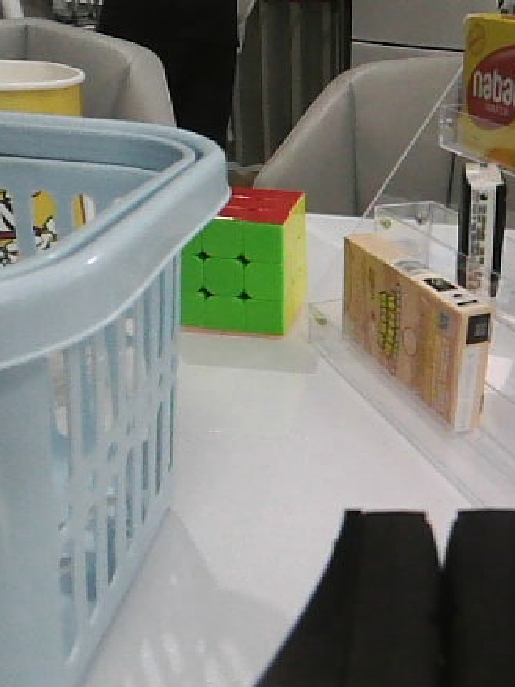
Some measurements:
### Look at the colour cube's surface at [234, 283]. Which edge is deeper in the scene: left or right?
Left.

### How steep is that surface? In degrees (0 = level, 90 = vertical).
89°.

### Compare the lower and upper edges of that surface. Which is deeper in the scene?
Lower.

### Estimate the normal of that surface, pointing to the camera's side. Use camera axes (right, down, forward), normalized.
x=-0.22, y=0.45, z=-0.87

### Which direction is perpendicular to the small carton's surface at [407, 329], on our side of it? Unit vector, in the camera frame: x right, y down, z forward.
x=-0.94, y=0.16, z=-0.31

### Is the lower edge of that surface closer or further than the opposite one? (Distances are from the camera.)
Further.

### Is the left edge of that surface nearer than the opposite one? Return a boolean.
False

